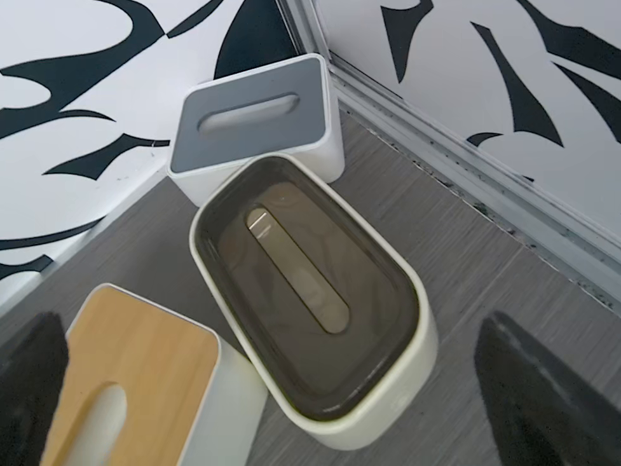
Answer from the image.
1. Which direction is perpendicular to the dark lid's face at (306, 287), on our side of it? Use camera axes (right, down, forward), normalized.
[-0.34, -0.40, -0.85]
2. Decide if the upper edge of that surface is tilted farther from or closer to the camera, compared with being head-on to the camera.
Farther.
